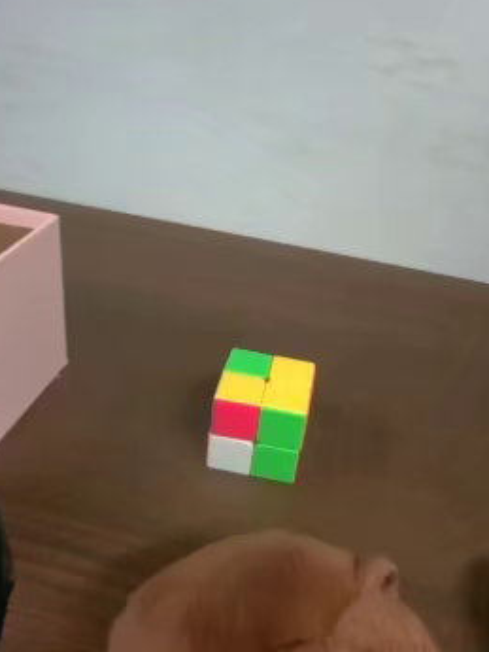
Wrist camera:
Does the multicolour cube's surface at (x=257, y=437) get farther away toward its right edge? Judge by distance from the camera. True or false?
False
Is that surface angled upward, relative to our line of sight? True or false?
False
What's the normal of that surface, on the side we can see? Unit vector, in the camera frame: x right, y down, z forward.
(-0.21, 0.50, -0.84)
